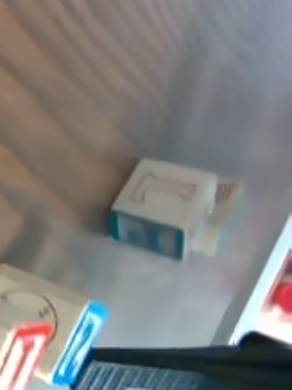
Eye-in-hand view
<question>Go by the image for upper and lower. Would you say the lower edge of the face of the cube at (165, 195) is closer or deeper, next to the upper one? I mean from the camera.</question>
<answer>Closer</answer>
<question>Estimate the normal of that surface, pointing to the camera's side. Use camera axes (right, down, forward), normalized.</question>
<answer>(-0.10, -0.54, -0.84)</answer>
